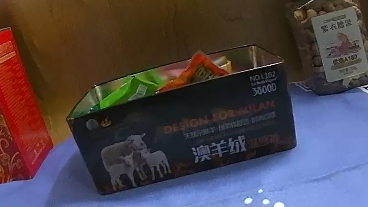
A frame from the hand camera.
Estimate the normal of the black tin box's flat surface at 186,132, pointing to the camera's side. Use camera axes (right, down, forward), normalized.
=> x=0.05, y=0.30, z=-0.95
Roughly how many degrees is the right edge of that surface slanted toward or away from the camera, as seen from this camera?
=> away from the camera by 4°
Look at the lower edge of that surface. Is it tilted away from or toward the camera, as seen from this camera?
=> away from the camera
